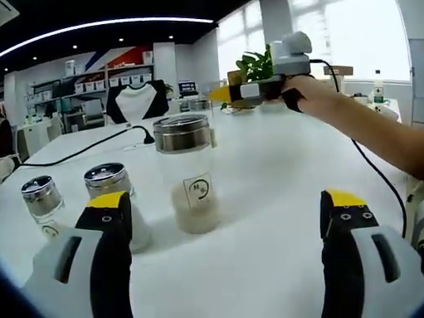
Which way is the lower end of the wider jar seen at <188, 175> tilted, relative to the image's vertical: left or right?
right
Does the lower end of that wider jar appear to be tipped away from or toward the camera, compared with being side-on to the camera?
away from the camera
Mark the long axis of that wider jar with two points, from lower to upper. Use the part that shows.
<202, 233> and <178, 115>
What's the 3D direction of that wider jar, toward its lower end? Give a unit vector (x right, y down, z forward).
[0.13, 0.93, 0.34]
